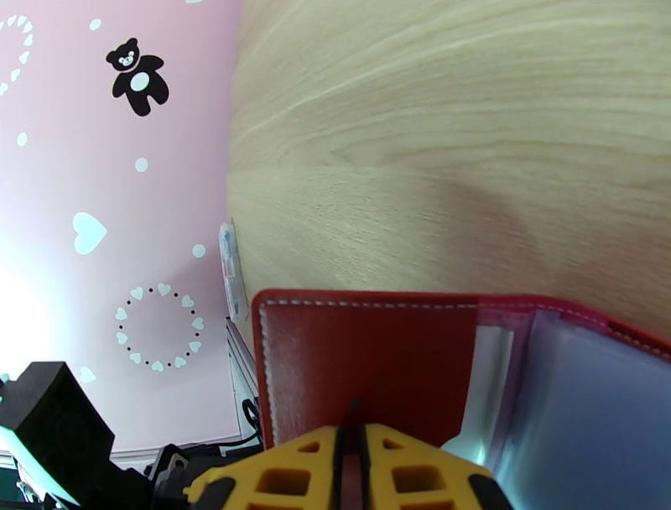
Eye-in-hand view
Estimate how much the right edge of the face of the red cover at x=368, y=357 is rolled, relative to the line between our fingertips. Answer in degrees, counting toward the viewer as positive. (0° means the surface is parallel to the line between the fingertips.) 3
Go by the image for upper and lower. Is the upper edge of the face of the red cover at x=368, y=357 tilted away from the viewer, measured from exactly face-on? No.
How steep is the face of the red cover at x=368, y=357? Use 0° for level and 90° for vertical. 58 degrees.
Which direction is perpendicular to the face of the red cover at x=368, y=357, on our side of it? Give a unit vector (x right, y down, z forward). (-0.08, 0.10, -0.99)
